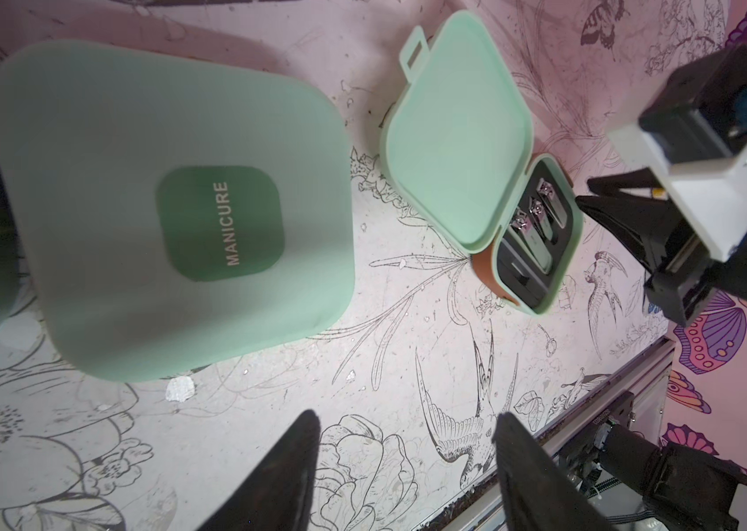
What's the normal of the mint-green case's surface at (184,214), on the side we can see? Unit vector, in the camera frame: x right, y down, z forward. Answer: x=0.45, y=0.21, z=-0.87
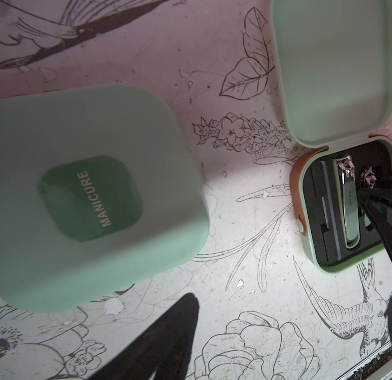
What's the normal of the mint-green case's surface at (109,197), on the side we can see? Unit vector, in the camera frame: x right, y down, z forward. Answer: x=-0.05, y=0.16, z=-0.99
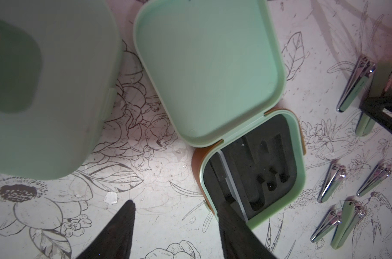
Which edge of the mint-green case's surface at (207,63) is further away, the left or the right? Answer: right
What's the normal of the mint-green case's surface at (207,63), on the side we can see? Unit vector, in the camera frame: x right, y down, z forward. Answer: x=0.34, y=0.26, z=-0.90
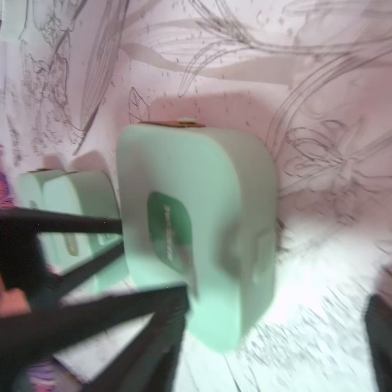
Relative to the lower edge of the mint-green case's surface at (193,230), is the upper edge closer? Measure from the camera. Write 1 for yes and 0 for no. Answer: 1
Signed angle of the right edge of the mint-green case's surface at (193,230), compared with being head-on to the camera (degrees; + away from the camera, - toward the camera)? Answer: -55
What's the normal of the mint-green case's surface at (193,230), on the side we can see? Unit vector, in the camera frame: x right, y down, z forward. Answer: x=-0.78, y=0.22, z=-0.59
